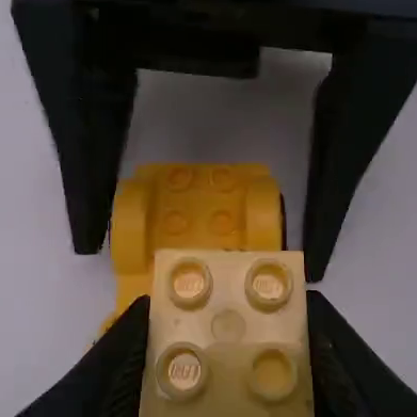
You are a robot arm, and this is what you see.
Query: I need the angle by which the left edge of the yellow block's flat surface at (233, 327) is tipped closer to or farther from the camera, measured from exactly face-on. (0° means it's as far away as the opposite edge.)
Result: 0°
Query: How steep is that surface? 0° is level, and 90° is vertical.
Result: 3°
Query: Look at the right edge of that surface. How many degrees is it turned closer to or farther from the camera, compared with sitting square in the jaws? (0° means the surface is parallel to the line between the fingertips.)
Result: Closer by 1°
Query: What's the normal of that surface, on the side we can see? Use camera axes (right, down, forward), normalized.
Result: (-0.06, -0.32, -0.95)
